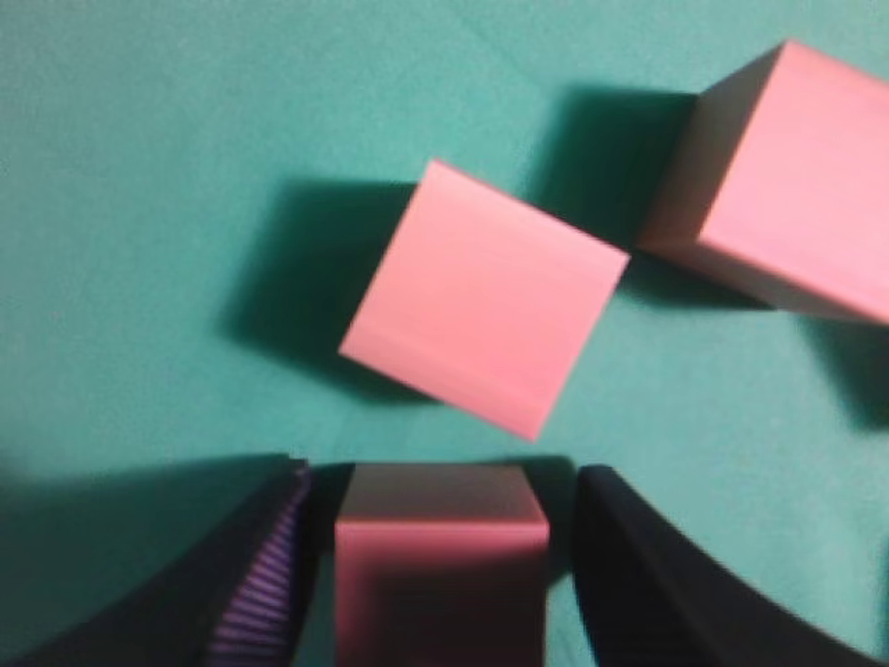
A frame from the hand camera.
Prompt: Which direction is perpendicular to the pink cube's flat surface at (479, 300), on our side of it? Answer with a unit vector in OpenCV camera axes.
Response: [0.00, 0.09, -1.00]

